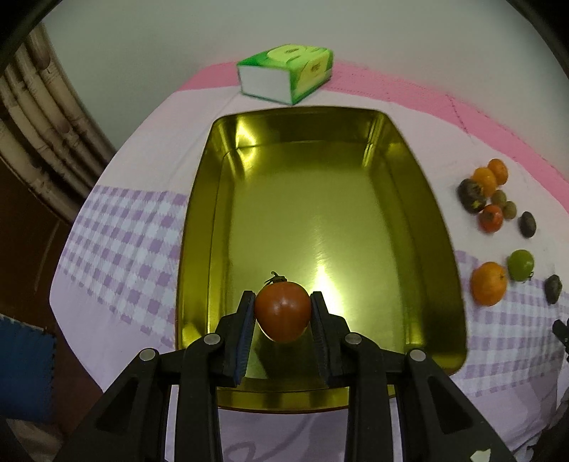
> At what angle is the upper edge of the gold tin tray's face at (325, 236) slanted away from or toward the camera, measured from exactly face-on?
Away by 25 deg
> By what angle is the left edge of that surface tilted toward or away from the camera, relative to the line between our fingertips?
Away by 4 deg
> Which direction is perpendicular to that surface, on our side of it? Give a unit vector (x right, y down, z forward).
[-0.05, -0.45, -0.89]
